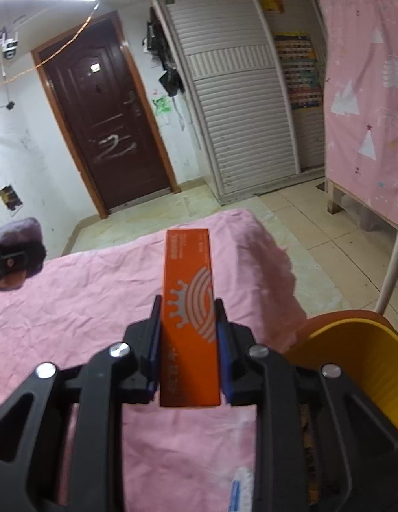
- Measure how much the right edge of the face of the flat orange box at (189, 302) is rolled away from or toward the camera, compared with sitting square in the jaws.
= Away by 1 degree
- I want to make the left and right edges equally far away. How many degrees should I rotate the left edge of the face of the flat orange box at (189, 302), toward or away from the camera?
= Turn it away from the camera by 1 degree
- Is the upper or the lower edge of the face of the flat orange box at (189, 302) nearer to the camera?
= Lower
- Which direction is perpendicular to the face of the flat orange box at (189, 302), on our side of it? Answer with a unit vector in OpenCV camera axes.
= (0.06, -0.56, -0.82)
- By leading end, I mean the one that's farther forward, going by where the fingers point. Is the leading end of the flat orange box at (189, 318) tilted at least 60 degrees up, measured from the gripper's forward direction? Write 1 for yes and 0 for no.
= 0
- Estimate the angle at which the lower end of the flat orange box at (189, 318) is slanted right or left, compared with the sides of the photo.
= Right by 2 degrees
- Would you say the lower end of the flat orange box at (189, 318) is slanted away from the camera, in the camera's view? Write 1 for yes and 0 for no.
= 0
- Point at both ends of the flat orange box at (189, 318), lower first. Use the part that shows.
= (193, 408) and (185, 228)
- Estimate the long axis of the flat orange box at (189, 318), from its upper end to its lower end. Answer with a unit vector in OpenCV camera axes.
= (0.06, 0.83, -0.55)
